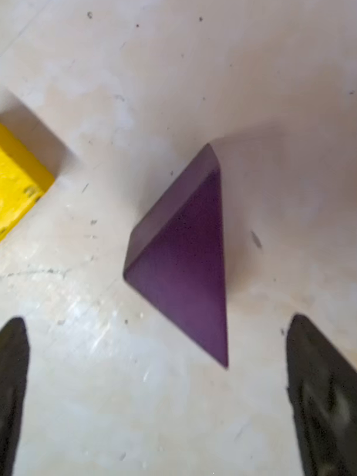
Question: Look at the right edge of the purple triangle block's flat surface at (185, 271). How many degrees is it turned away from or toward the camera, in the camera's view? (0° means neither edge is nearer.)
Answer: away by 6 degrees

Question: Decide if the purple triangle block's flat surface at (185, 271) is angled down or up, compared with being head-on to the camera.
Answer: down

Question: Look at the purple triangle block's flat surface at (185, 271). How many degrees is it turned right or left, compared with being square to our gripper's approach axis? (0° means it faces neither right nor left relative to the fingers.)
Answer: 0 degrees

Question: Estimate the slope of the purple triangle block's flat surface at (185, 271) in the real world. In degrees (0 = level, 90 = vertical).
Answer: 1 degree

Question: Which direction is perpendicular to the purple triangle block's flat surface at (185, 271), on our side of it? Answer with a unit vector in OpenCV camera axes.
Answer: (0.07, 0.37, -0.93)

